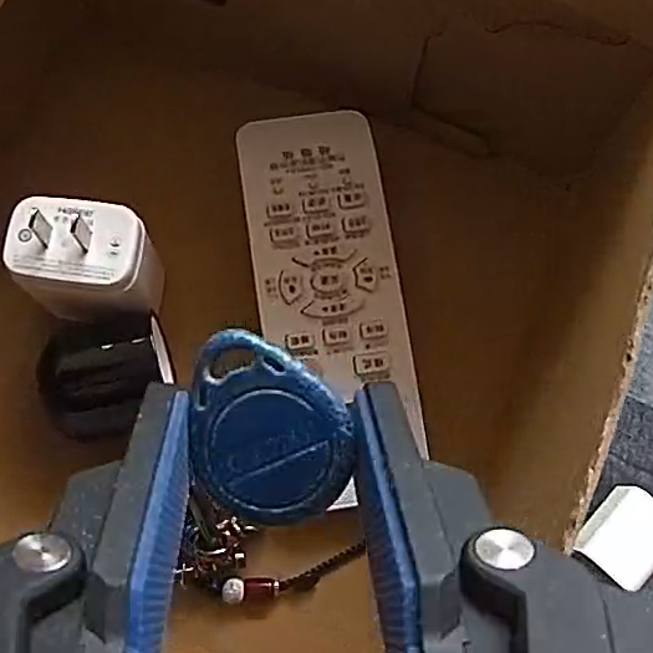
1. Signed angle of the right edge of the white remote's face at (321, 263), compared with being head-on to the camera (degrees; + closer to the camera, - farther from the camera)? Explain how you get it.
Normal (right, down, forward): (0.05, -0.15, -0.99)
Result: -3
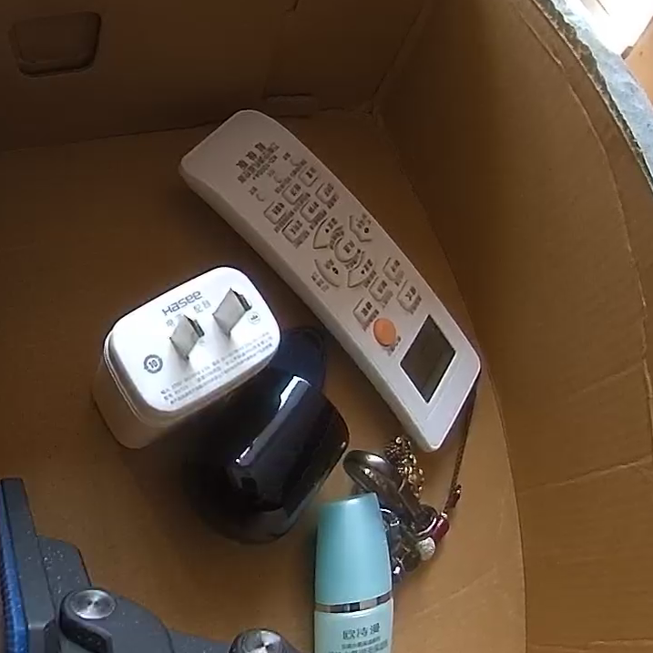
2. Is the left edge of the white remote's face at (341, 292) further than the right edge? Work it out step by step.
Normal (right, down, forward): (0.52, -0.28, -0.81)
Result: no
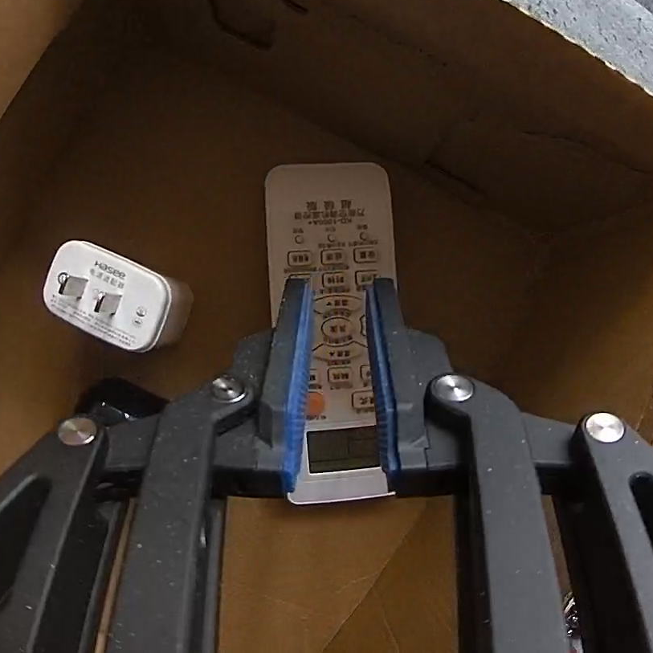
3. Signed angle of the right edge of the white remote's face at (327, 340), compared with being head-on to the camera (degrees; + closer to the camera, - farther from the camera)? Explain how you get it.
Normal (right, down, forward): (0.09, 0.14, -0.99)
Result: -5
